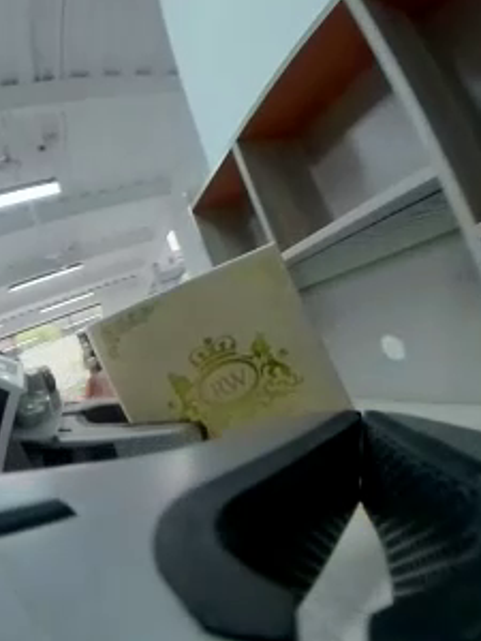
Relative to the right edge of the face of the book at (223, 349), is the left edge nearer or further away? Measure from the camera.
Further away

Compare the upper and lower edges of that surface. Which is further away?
Lower

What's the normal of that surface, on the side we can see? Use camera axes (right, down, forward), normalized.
[-0.09, 0.16, -0.98]

